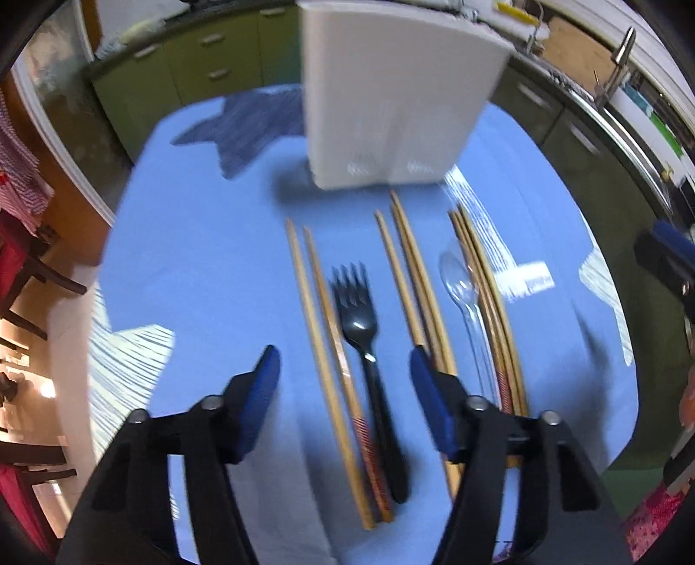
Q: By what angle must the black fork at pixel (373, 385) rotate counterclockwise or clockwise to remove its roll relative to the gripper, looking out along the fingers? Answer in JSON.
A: {"turn": "clockwise", "degrees": 16}
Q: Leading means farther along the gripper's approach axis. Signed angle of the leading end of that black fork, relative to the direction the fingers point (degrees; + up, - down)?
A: 53
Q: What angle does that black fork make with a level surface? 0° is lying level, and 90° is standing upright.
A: 1 degree
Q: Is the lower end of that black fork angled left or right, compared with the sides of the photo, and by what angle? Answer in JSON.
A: {"direction": "right", "degrees": 14}
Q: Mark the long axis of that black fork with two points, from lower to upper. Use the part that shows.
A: (401, 503) and (344, 265)
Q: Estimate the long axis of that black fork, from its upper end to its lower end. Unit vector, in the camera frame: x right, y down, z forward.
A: x=0.22, y=0.91, z=-0.36
